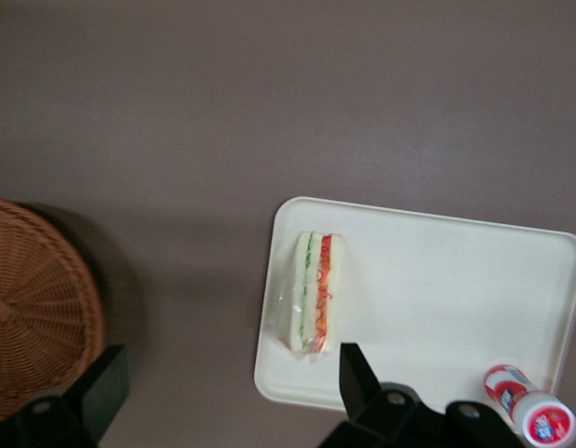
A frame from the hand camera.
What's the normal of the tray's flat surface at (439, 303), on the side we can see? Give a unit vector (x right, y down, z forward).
(-0.02, 0.10, -0.99)
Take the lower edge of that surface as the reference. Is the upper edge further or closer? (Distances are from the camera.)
closer
